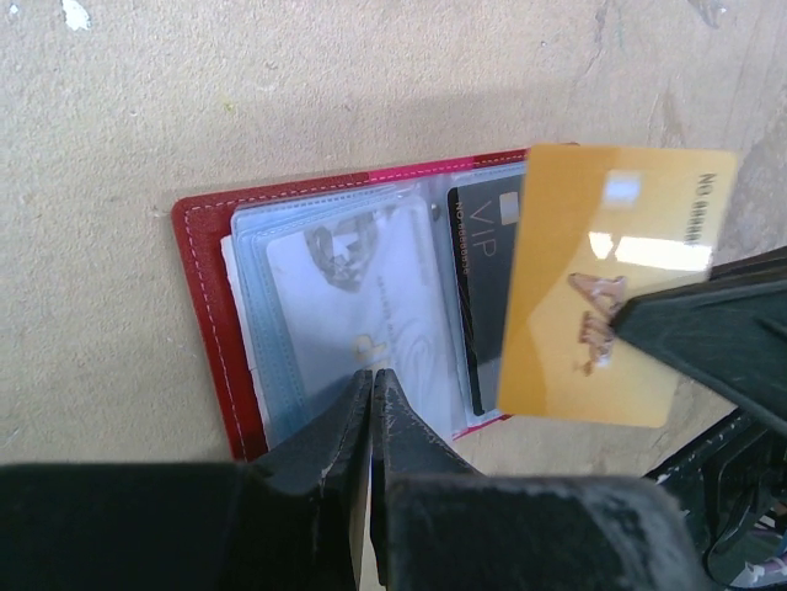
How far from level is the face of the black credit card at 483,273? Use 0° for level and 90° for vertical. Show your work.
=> Normal (right, down, forward): x=0.50, y=0.15, z=-0.85
Up: x=0.51, y=0.15, z=-0.85
Result: 1°.
